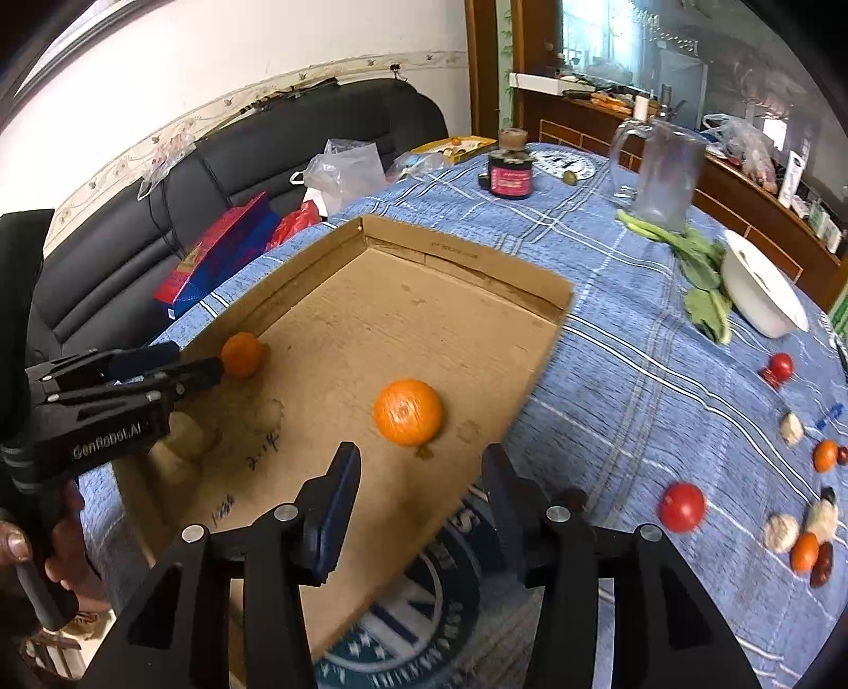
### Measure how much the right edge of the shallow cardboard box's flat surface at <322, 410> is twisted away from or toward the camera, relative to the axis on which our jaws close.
4 deg toward the camera

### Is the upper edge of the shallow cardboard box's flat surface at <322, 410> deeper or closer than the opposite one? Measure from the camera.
deeper

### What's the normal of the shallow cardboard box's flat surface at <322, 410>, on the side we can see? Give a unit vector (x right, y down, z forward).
(-0.06, -0.64, -0.77)

